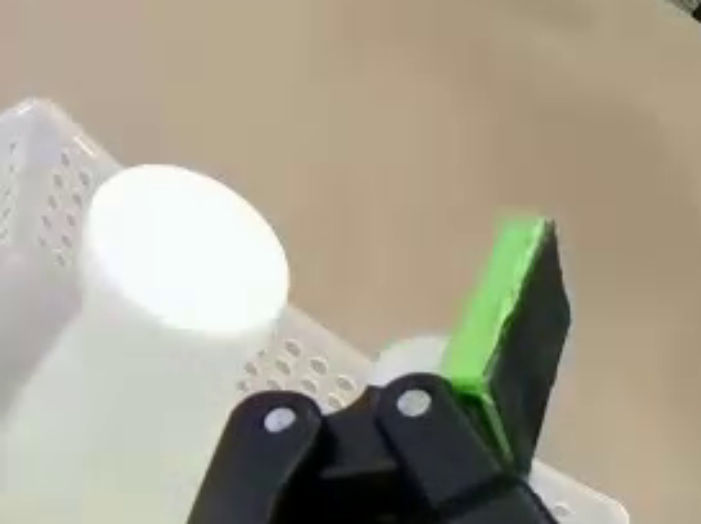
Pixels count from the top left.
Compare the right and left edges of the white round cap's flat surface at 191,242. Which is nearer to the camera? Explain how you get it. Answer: Normal (right, down, forward): (0.39, -0.66, -0.64)
Result: the left edge
